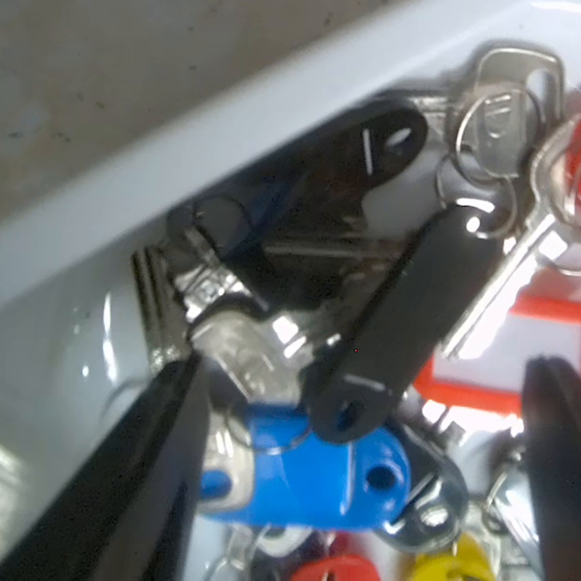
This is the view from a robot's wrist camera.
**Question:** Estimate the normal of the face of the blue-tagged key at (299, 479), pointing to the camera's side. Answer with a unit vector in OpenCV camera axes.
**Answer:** x=-0.07, y=0.49, z=-0.87

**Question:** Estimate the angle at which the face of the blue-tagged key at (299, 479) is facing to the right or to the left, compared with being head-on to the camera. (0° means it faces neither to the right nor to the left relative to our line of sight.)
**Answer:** left by 3°

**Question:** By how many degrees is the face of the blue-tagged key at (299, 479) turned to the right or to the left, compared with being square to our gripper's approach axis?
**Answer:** right by 4°

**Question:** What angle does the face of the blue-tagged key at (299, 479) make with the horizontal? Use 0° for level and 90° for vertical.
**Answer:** 4°

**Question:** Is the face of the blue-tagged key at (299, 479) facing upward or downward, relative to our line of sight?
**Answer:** down

